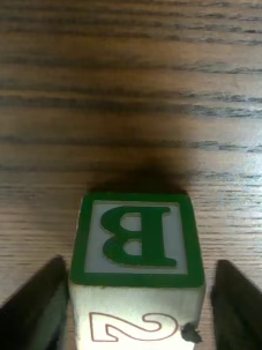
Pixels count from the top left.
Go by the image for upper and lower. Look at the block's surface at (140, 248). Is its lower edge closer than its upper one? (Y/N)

Y

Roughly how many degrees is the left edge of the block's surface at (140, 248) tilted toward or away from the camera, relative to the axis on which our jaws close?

toward by 1°

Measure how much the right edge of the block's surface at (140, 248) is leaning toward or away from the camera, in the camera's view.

away by 2°

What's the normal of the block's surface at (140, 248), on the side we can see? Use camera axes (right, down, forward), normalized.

[0.01, -0.68, -0.73]

